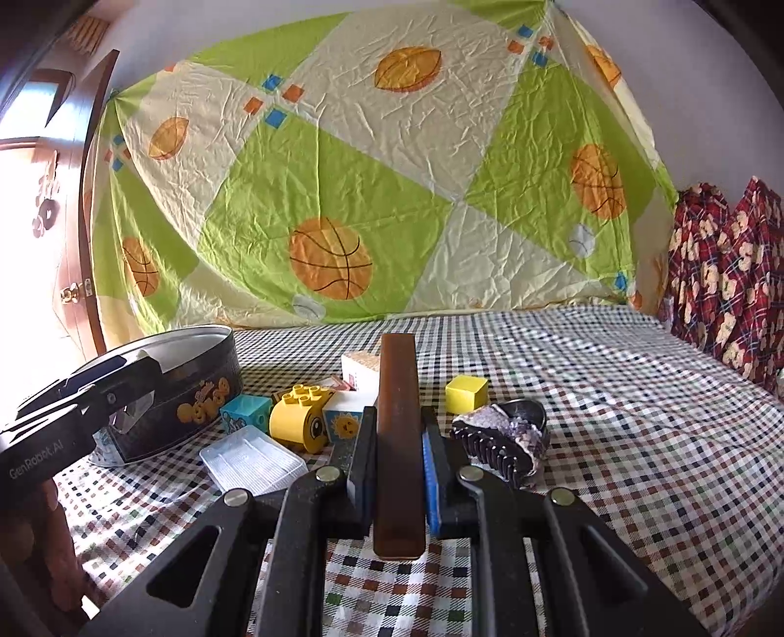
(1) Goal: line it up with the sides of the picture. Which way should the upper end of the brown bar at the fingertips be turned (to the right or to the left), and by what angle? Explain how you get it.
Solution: Ends: upper <398, 333>; lower <399, 560>
Result: 0 degrees
